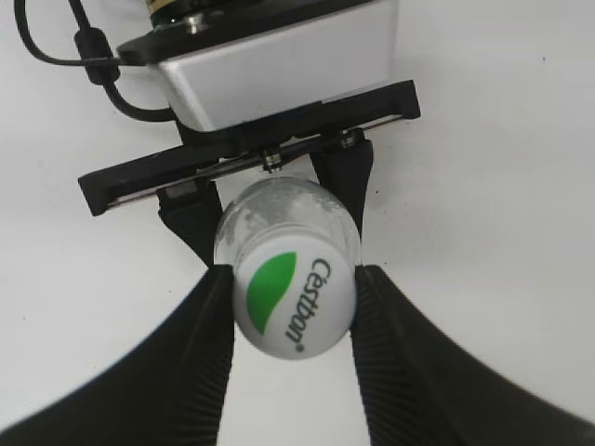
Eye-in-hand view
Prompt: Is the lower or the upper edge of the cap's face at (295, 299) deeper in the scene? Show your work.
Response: Normal (right, down, forward): x=0.03, y=0.10, z=-0.99
Result: Lower

